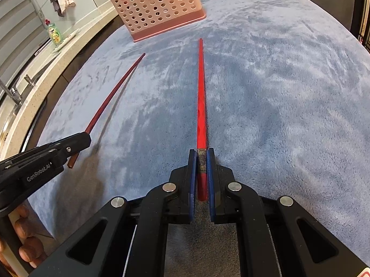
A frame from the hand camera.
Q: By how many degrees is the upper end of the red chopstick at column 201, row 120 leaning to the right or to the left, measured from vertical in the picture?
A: 0°
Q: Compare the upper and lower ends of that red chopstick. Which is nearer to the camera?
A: lower
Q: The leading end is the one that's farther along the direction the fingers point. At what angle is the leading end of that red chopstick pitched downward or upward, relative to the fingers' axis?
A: 33° up
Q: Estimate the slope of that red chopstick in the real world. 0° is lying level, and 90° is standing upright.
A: 5°
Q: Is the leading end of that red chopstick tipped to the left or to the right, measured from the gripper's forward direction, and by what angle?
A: 1° left
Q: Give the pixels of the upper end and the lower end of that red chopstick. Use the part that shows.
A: column 201, row 38 and column 202, row 201
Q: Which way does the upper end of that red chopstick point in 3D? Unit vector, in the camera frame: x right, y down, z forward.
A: (0.05, -0.83, 0.55)
